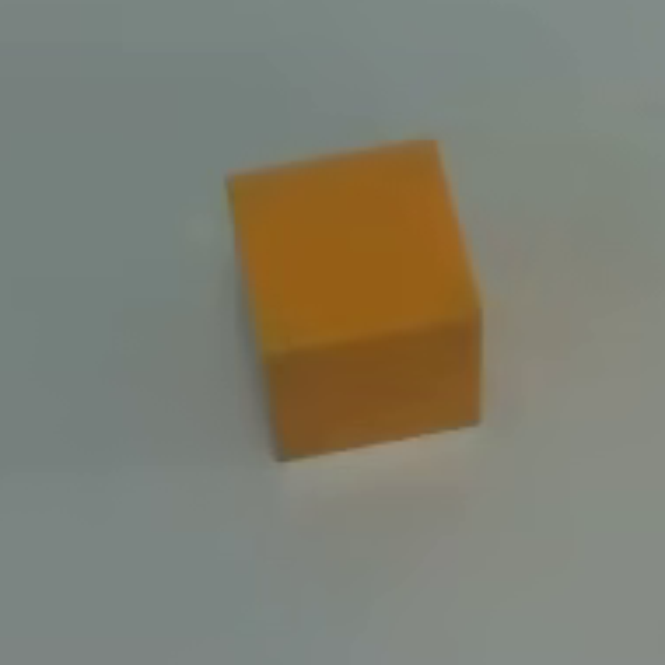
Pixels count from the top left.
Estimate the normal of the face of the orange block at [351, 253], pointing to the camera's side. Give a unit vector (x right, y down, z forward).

[-0.03, -0.50, -0.87]

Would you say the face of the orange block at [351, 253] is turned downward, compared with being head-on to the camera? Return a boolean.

False

